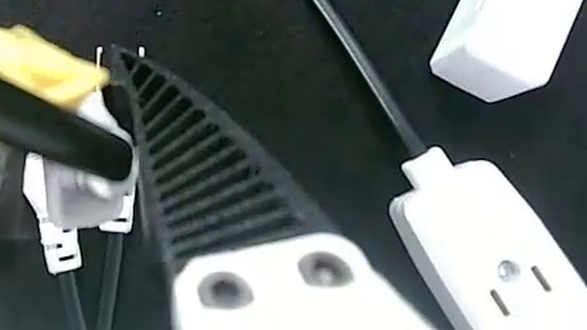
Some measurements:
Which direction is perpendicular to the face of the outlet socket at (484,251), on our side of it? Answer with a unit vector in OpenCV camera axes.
x=0.02, y=-0.18, z=-0.98
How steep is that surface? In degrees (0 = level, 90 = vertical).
10 deg
